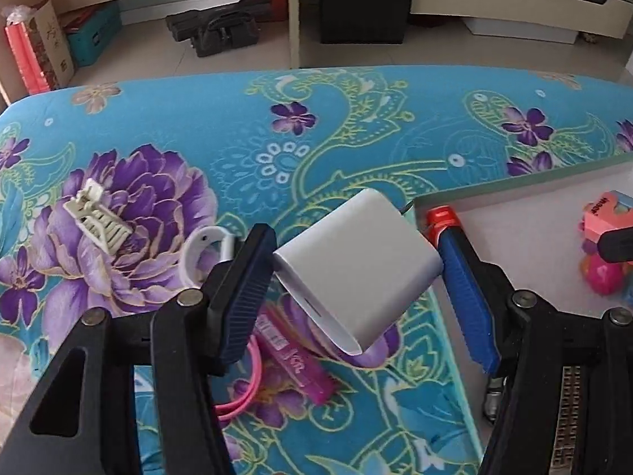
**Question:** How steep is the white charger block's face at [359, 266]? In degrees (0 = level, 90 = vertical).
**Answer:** 11 degrees

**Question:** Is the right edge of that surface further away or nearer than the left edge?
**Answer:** further away

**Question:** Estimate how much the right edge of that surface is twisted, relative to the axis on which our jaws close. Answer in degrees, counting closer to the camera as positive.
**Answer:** -11

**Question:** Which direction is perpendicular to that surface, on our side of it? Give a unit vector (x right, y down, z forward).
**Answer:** x=0.11, y=-0.34, z=-0.93

